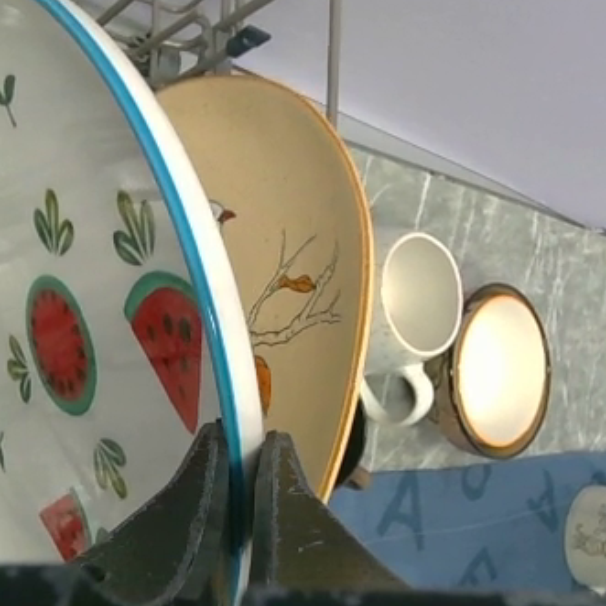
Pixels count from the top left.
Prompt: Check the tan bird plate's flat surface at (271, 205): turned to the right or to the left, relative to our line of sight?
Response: To the left

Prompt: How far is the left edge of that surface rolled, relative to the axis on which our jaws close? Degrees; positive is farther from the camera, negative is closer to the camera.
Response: 39

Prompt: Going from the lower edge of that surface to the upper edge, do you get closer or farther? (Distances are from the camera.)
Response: Farther

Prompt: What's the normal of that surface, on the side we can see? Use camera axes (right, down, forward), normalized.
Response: [-0.62, -0.22, -0.76]

